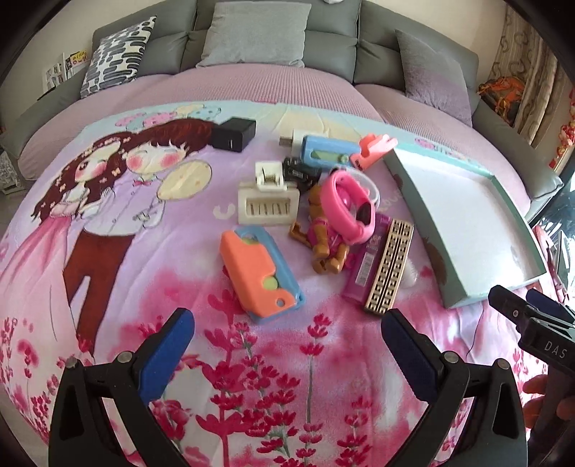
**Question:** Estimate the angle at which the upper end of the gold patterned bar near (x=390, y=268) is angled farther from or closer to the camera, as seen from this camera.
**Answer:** Farther by 21 deg

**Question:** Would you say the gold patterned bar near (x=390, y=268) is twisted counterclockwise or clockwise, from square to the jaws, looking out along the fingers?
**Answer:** CW

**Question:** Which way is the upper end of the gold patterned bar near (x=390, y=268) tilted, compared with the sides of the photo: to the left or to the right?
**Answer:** Right

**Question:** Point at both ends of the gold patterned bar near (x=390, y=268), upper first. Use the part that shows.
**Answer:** (x=403, y=220) and (x=375, y=314)

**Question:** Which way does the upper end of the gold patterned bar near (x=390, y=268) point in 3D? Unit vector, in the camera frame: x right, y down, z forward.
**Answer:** [0.42, -0.85, 0.31]

